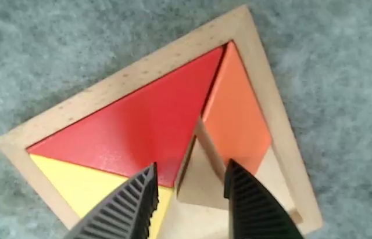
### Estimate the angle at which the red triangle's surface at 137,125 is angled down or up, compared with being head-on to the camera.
19° down.

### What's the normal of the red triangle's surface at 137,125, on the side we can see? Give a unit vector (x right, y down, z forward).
x=0.05, y=0.30, z=-0.95

